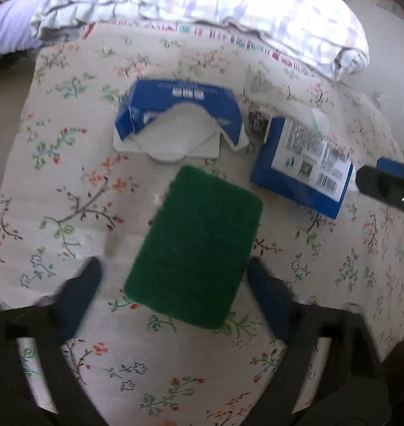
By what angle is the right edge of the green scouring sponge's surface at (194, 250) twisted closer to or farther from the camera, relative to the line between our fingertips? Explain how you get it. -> Normal (right, down, forward): (0.24, -0.28, -0.93)
Line between the fingertips: (0.99, 0.00, 0.15)
Result: Farther from the camera by 6 deg.
